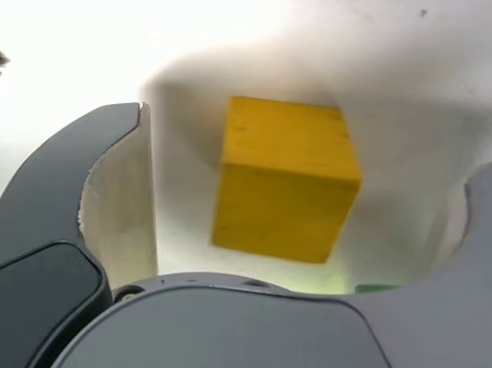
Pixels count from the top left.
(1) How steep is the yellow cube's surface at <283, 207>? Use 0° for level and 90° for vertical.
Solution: 5 degrees
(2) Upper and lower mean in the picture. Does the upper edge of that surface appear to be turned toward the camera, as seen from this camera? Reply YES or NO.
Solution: YES
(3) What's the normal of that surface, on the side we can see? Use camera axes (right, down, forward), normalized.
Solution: x=-0.01, y=0.59, z=-0.81
